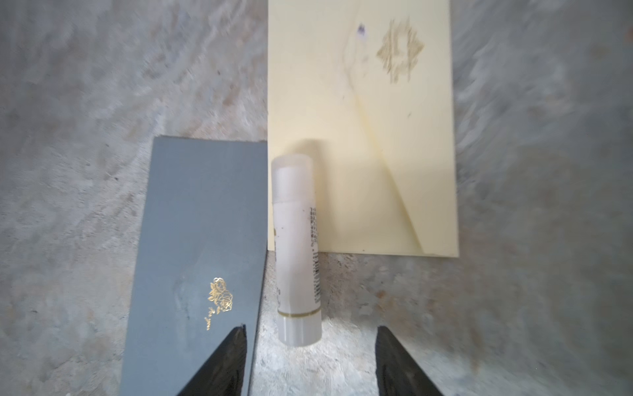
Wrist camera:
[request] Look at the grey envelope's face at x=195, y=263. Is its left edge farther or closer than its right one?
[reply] Farther.
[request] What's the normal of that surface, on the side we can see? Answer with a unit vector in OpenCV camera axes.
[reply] x=-0.24, y=-0.13, z=-0.96
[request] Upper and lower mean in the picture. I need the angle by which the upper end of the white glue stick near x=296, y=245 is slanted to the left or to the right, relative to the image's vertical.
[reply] To the left by 3°.
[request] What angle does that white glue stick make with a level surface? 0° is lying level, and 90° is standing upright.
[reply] 4°.
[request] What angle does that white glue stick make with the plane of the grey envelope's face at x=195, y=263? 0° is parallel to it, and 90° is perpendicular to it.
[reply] 5°.
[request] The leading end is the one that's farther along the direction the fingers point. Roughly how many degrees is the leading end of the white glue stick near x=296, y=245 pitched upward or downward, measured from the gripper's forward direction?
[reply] Upward by 63°.
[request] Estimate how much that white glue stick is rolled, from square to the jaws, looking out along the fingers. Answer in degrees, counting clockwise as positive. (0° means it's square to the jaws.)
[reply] -4
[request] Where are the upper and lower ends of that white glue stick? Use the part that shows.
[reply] x=290, y=154 and x=301, y=346
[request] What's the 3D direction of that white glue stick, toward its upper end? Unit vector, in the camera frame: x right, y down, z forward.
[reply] x=-0.07, y=-1.00, z=0.06
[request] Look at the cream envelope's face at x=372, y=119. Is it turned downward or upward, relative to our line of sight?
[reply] Upward.
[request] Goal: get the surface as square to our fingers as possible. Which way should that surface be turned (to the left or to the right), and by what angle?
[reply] Turn it to the right by 19°.
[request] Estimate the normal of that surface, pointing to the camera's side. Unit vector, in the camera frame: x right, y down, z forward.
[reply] x=-0.23, y=-0.11, z=-0.97
